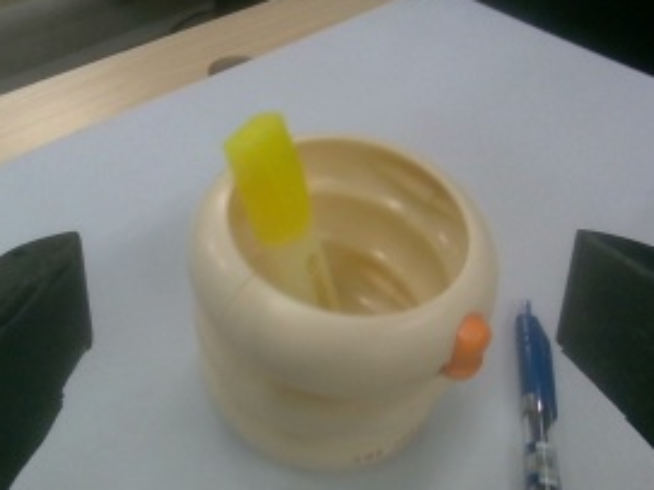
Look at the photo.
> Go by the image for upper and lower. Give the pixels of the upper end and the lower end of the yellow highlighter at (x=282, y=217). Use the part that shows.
(x=249, y=118) and (x=316, y=316)
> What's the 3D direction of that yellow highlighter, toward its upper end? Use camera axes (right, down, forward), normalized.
x=-0.23, y=-0.79, z=-0.56
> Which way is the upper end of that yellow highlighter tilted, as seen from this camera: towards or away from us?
towards
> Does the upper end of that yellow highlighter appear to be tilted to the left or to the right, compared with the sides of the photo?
left
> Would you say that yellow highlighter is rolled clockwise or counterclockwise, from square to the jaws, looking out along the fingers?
CCW
